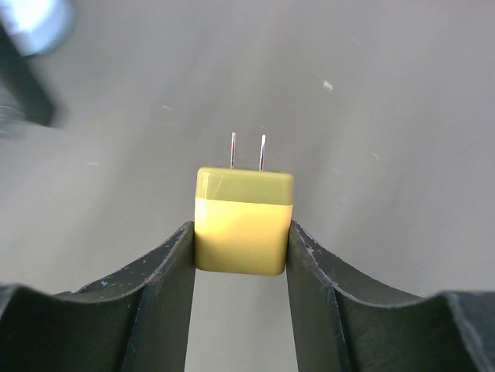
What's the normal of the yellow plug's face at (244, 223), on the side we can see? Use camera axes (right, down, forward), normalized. [-0.01, 0.08, -1.00]
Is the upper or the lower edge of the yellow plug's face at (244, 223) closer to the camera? Upper.
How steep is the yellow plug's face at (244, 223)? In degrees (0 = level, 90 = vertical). 22 degrees.
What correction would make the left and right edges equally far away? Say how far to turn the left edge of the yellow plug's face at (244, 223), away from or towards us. Turn it 1 degree towards us.
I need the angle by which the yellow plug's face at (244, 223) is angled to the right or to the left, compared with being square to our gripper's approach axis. 1 degree left.
